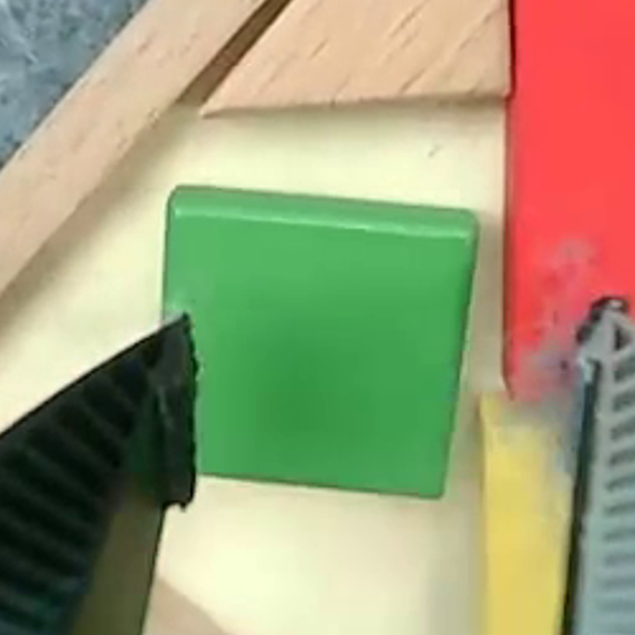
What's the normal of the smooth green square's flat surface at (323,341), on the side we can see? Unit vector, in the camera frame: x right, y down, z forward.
(-0.06, 0.39, -0.92)
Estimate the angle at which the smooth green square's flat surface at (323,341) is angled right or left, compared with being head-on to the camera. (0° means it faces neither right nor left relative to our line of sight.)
Left by 4 deg.
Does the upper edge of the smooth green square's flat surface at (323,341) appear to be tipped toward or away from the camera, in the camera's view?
Toward.
